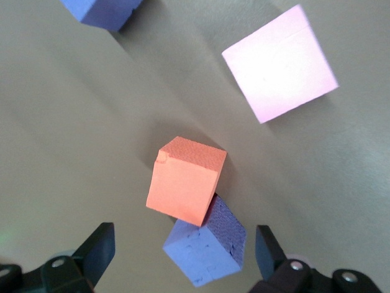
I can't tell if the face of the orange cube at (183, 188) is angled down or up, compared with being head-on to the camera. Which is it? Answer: Down
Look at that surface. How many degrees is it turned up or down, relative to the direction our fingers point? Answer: Down by 12°
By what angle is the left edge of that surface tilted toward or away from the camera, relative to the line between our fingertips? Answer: Away by 14°
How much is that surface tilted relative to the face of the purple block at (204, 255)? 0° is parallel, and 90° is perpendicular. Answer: 2°
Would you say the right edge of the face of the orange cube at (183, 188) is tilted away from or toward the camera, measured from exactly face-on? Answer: Toward
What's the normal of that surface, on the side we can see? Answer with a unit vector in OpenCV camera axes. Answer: [-0.26, 0.29, -0.92]
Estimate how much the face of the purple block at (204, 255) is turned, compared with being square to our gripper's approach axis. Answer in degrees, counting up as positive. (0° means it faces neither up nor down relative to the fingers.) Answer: -14
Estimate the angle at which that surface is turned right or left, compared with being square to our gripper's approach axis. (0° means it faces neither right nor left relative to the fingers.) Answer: Left by 14°
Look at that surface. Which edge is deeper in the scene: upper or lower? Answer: Lower
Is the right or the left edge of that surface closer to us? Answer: Right
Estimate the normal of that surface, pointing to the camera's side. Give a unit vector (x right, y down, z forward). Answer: [-0.26, 0.32, -0.91]
